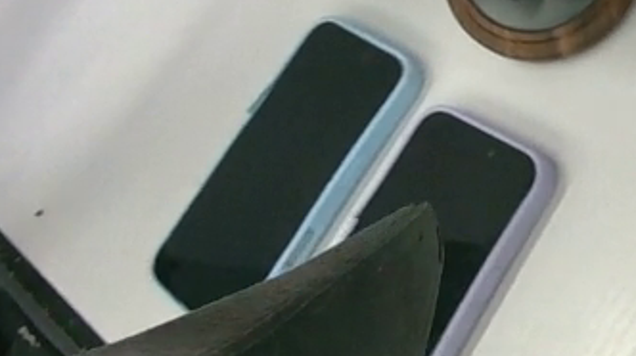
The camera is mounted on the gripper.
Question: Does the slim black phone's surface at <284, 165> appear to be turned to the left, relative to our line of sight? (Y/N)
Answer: Y

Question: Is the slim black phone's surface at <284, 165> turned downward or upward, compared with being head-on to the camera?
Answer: Up.

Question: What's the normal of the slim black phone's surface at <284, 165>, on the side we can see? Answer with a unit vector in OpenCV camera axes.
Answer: (-0.64, -0.31, -0.70)

